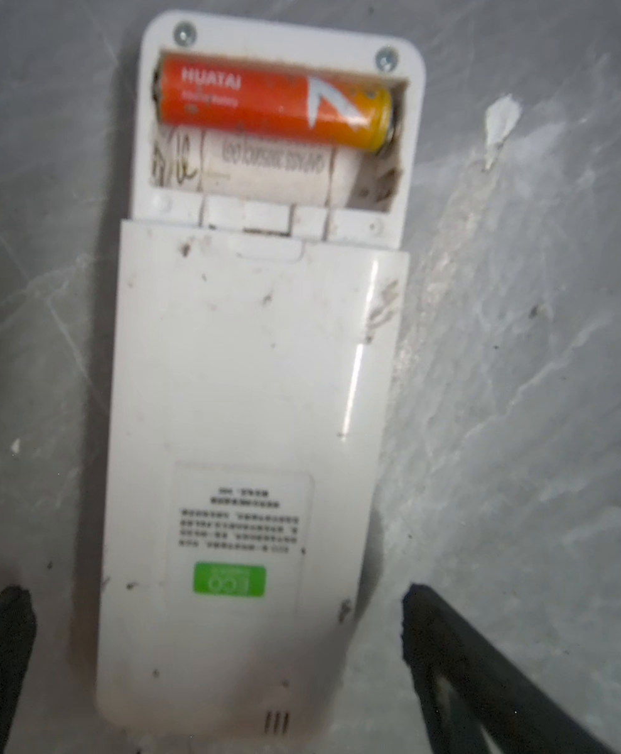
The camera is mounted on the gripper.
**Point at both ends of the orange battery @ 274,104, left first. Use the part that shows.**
155,85 and 395,123

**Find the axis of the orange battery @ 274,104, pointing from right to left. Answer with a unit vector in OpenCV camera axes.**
(-0.95, -0.09, -0.30)

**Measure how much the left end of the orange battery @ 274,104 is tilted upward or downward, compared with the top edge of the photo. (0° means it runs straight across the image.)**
9 degrees upward

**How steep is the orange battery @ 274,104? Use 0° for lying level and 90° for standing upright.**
4 degrees

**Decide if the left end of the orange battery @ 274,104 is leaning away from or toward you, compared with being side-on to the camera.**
toward me

